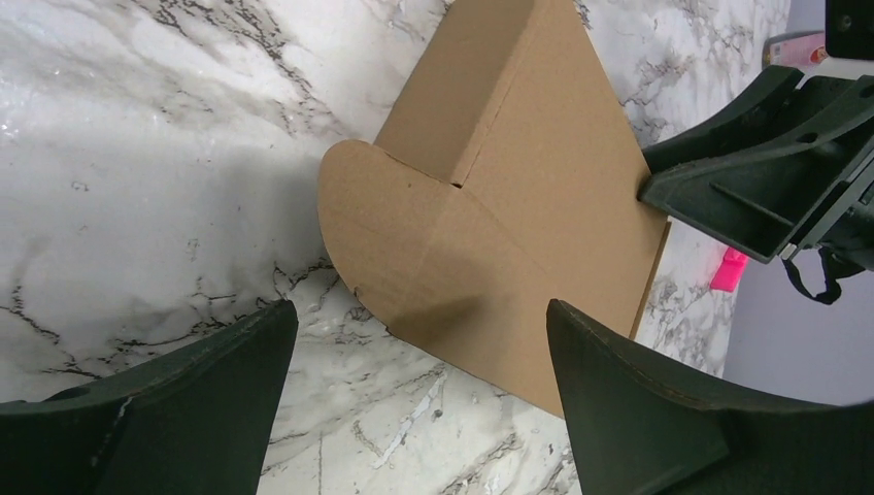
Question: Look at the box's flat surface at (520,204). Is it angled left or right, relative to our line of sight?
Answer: right

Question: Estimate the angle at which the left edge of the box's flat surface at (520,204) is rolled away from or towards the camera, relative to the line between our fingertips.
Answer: 44° towards

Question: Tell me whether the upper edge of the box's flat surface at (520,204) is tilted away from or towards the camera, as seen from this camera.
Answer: towards

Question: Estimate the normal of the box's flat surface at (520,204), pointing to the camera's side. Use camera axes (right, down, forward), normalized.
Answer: (0.70, 0.15, -0.70)

